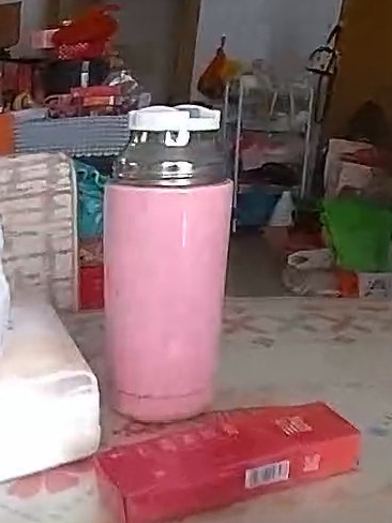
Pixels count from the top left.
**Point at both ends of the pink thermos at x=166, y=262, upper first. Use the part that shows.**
x=179, y=104 and x=161, y=423

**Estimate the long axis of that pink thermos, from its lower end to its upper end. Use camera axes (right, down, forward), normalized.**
(0.04, -0.98, -0.20)

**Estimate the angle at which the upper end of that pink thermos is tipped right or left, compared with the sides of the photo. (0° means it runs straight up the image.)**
3° right.

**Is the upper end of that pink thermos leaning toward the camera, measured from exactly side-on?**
Yes.

